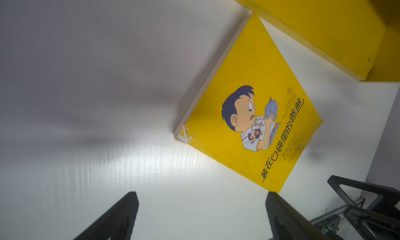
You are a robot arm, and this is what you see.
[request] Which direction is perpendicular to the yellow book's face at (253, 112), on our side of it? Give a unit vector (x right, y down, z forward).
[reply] [0.41, 0.23, -0.88]
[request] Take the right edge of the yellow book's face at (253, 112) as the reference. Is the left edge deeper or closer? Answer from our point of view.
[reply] closer
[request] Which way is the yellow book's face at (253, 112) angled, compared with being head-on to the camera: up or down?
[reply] down
